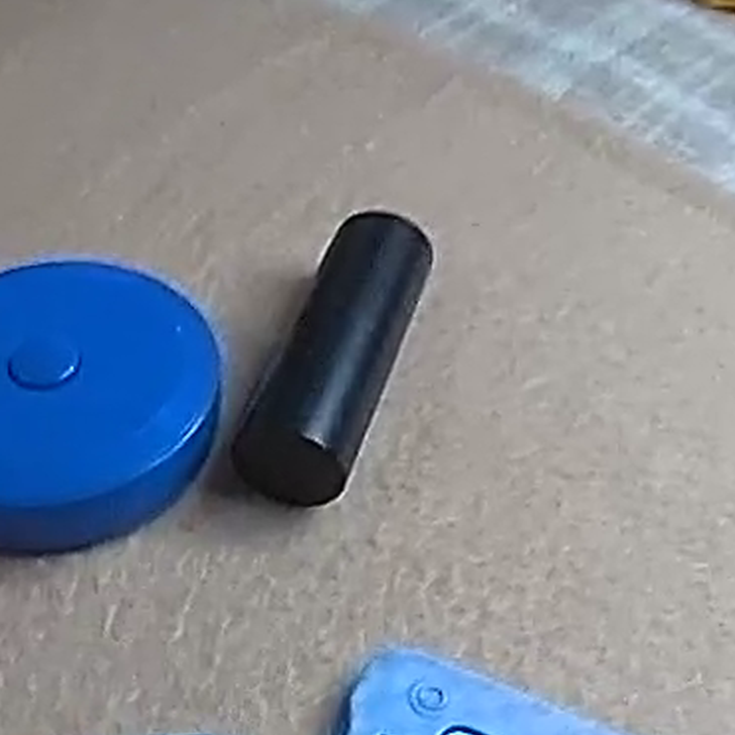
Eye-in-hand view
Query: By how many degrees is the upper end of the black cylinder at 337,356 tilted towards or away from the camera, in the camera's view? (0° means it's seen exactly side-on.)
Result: Away by 42°.
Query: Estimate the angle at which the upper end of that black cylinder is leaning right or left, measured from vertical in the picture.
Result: Right by 23°.
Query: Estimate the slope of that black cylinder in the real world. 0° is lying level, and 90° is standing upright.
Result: 2°.
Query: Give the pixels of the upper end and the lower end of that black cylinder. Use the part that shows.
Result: 399,216 and 277,499
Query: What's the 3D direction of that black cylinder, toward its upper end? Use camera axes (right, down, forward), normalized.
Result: (0.27, -0.70, 0.66)
